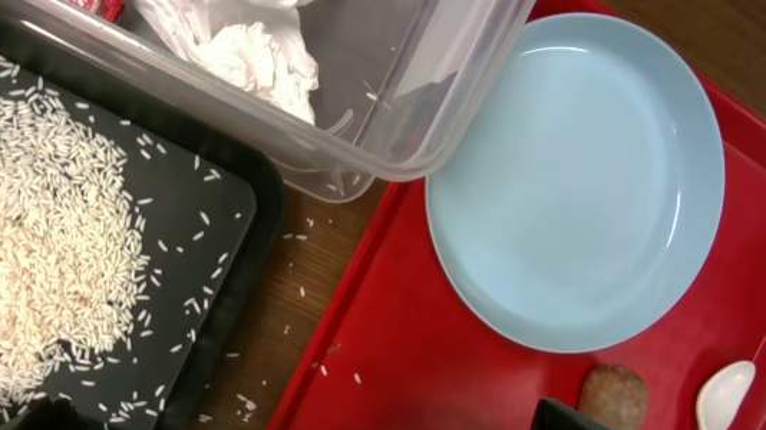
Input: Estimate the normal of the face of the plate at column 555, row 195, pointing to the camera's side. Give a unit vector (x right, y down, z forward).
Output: x=0.31, y=0.00, z=-0.95
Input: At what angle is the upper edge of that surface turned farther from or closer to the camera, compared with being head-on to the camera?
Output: 2° farther
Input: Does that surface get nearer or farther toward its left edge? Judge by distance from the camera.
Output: nearer
